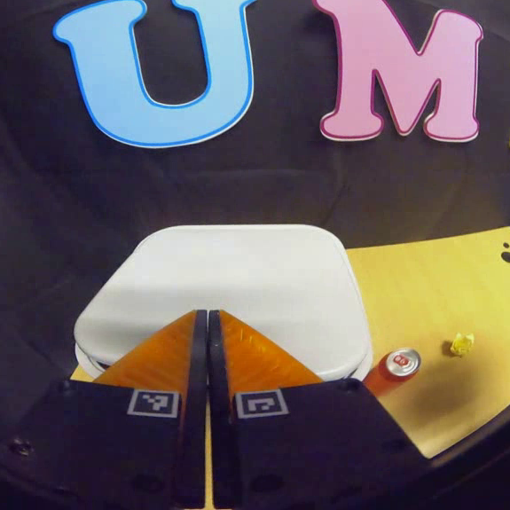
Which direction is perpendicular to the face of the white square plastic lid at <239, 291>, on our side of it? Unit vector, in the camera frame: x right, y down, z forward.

[0.02, -0.77, -0.64]

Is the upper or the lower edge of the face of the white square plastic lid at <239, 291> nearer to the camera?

Lower

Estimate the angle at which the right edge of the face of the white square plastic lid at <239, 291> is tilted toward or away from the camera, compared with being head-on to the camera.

0°

